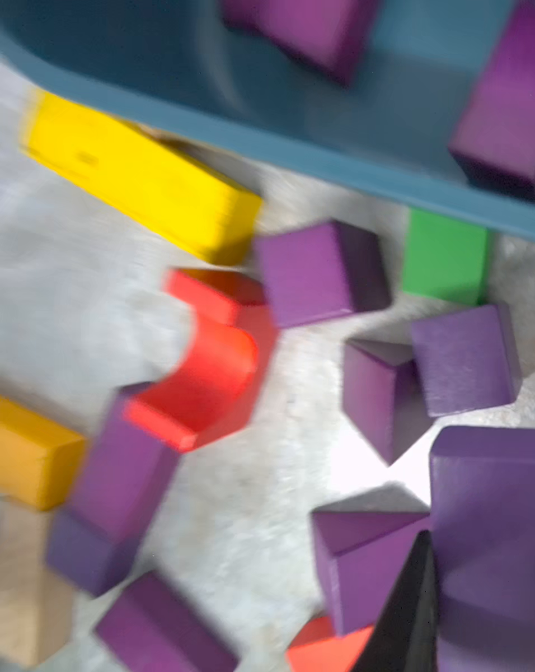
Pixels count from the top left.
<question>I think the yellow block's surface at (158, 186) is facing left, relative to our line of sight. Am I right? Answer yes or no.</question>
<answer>yes</answer>
